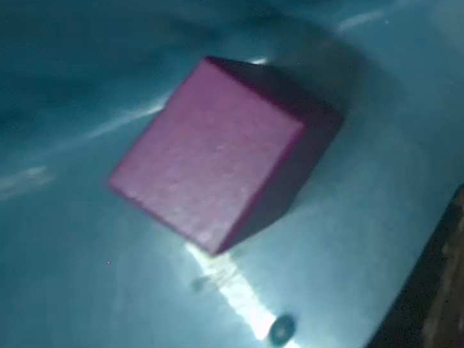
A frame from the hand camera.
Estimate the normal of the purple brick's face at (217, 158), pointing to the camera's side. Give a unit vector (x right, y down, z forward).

x=-0.44, y=0.08, z=-0.89

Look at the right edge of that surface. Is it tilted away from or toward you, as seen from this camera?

Toward

